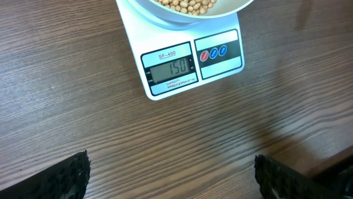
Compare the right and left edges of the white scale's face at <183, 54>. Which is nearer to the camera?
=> the left edge
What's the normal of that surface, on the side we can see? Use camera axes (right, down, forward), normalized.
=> (0.29, 0.21, -0.93)
